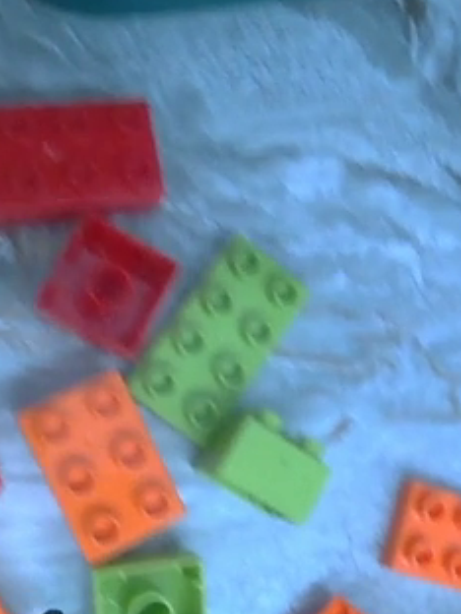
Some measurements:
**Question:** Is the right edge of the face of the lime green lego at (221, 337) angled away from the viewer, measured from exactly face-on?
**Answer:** Yes.

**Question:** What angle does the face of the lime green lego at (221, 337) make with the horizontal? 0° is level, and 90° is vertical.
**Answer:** 1°.

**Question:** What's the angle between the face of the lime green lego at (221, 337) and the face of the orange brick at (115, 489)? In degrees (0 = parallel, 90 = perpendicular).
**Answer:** 2°.

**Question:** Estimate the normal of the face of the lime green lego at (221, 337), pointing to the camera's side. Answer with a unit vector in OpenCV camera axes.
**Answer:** [0.30, -0.14, -0.94]

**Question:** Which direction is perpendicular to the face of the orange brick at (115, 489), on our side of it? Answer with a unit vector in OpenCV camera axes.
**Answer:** [0.26, -0.15, -0.95]

